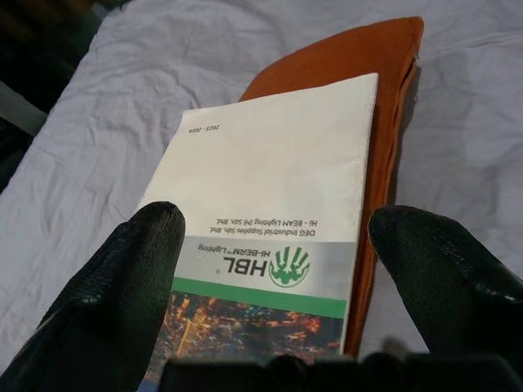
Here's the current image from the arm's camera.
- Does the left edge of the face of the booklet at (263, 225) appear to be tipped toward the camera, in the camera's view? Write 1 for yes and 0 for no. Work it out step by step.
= Normal (right, down, forward): (-0.46, -0.52, -0.72)
Result: 0
